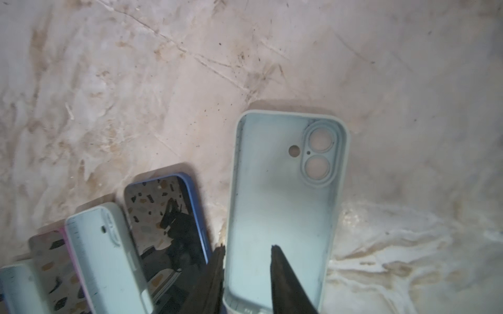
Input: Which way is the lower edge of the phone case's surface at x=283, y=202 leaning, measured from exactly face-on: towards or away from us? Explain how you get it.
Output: Normal (right, down, forward): (-0.24, 0.12, -0.96)
Result: Away.
